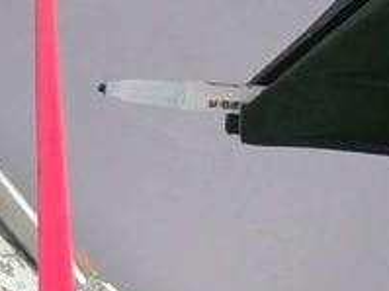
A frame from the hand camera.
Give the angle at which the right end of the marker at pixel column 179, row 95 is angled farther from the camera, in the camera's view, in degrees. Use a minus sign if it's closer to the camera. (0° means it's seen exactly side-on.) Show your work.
Ends: right column 261, row 101; left column 98, row 89
Axis, left to right (right, down, forward): x=0.98, y=0.08, z=0.20
Result: 10
